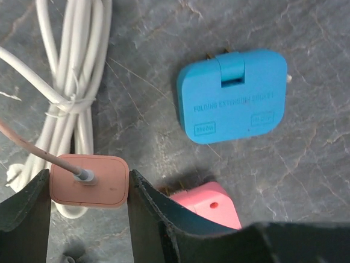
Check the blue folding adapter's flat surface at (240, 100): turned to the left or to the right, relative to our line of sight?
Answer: To the right.
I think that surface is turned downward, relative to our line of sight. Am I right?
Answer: Yes.
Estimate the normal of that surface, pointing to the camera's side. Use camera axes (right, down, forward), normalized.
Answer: (0.18, 0.39, -0.90)
